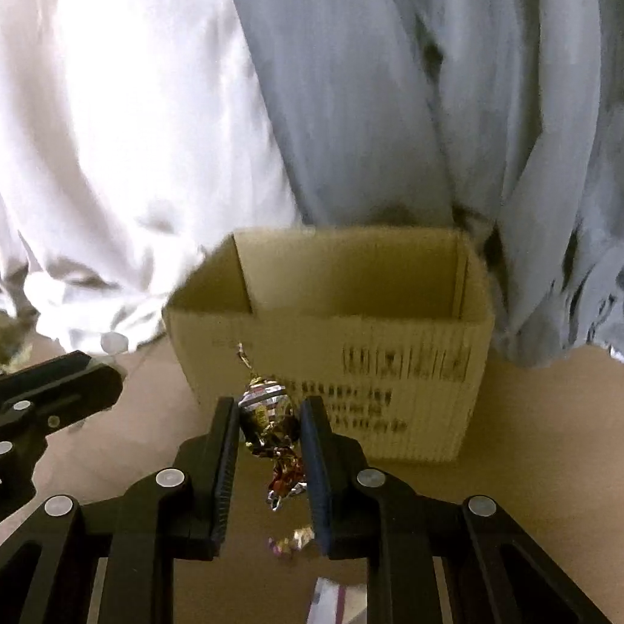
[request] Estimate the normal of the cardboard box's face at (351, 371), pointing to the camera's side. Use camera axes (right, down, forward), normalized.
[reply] [-0.23, 0.59, -0.78]
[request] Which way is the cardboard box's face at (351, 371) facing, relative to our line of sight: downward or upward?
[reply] down
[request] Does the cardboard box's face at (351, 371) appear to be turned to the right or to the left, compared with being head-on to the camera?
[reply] left
